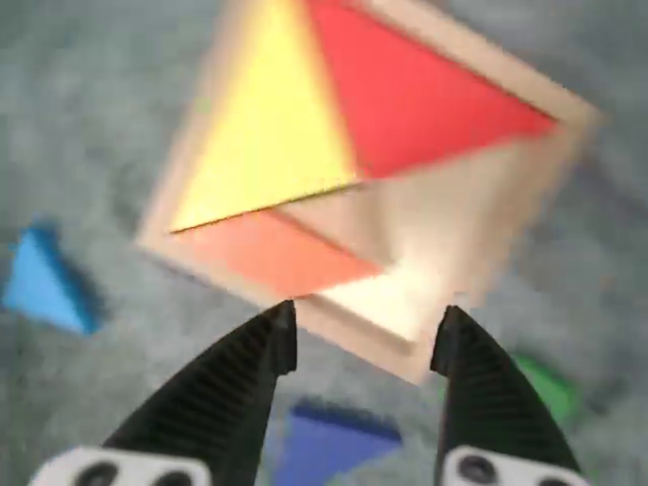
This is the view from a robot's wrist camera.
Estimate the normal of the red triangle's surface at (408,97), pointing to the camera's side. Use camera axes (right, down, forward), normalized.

[-0.02, 0.31, -0.95]

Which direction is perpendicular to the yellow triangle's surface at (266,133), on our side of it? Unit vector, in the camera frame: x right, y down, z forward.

[-0.02, 0.27, -0.96]

